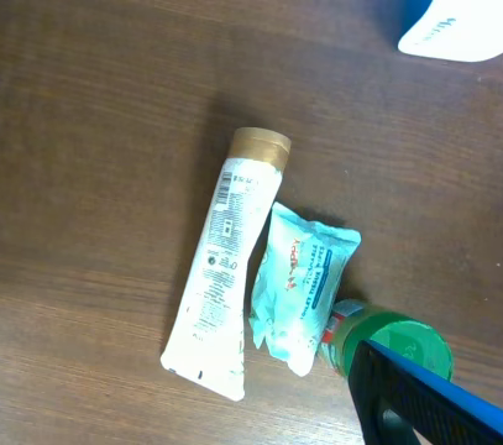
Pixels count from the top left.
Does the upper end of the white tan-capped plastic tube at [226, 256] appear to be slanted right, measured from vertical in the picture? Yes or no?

Yes.

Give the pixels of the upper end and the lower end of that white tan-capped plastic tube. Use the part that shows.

[259, 128] and [192, 387]

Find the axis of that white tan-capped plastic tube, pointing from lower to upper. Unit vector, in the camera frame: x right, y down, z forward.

(0.24, -0.97, -0.02)

